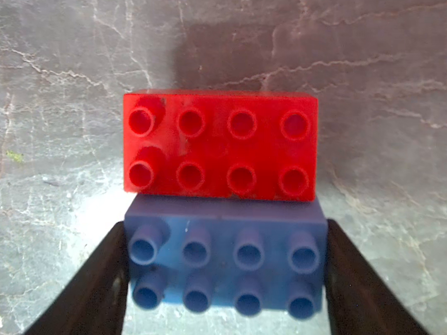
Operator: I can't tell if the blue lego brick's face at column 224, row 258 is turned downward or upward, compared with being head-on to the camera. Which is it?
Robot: Down
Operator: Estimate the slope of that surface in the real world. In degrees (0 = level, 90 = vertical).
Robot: 0°
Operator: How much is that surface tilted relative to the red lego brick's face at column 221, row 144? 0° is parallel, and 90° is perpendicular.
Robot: 1°
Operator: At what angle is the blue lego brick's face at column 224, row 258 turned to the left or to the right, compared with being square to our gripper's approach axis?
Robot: Left by 4°
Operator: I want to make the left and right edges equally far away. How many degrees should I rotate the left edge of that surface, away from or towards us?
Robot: Turn it towards us by 6°
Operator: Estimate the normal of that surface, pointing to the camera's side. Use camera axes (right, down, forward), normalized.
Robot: x=-0.08, y=0.34, z=-0.94
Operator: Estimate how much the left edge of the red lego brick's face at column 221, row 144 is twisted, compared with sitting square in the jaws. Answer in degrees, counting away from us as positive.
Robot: 4
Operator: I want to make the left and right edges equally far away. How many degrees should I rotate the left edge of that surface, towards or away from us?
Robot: Turn it towards us by 6°
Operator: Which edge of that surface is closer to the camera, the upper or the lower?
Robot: Upper
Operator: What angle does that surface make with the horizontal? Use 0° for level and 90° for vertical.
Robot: 1°
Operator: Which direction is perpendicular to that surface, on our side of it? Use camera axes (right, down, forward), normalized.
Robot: x=-0.09, y=0.32, z=-0.94
